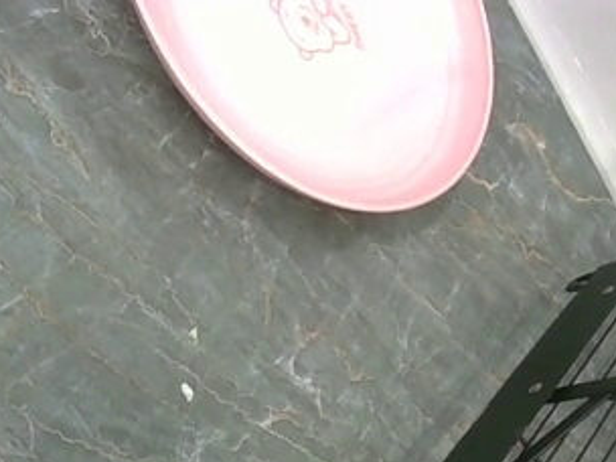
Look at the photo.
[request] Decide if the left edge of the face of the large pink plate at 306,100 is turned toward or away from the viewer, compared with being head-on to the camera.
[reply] Toward.
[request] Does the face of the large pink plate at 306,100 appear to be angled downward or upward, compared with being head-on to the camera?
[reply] Up.
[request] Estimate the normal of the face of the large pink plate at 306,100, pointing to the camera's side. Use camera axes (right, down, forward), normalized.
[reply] [0.48, -0.36, -0.80]
